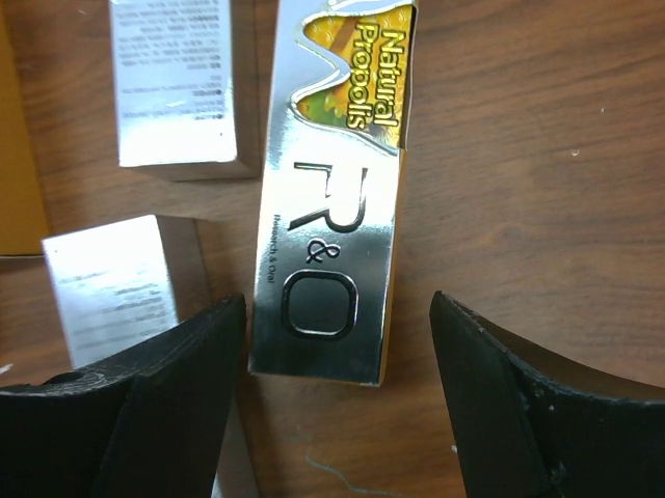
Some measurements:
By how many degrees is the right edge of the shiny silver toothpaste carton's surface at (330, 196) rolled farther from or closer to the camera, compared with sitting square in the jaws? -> closer to the camera by 1 degree
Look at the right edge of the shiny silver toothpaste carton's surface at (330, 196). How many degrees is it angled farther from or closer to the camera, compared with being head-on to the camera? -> closer to the camera by 3 degrees
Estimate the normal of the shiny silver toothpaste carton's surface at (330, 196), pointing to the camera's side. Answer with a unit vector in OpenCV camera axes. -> [-0.05, 0.01, -1.00]
